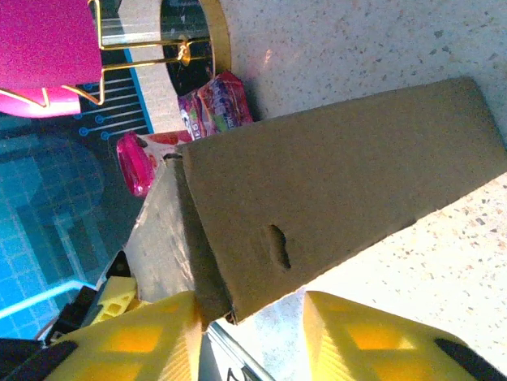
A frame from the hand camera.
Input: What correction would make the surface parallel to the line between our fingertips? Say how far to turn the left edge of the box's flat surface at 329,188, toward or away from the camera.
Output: turn it away from the camera by 27°
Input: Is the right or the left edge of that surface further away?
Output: the right edge
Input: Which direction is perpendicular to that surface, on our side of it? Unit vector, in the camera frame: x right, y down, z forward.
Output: [0.46, -0.17, -0.87]
